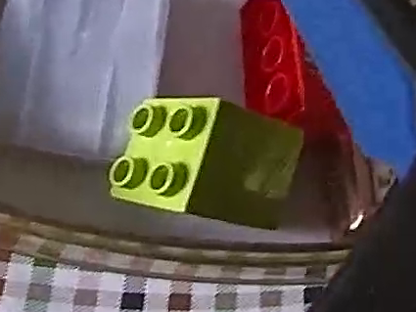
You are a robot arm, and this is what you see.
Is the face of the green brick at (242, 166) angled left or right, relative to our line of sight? Right.
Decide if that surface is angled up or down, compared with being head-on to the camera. Down.
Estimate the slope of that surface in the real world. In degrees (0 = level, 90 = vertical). 48 degrees.
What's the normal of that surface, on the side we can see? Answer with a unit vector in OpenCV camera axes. (0.66, 0.21, -0.72)
